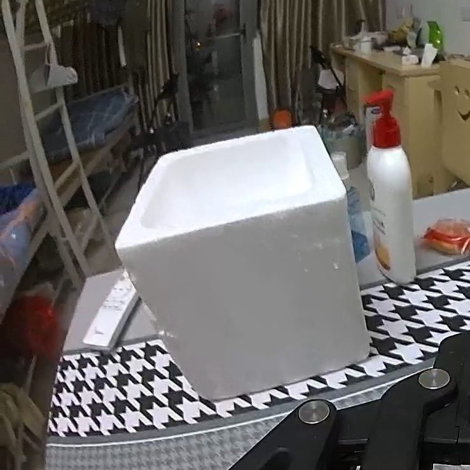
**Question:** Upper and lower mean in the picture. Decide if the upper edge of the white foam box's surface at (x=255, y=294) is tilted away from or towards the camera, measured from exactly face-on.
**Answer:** Towards.

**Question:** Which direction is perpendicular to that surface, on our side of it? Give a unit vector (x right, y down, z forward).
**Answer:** x=-0.02, y=0.50, z=-0.87

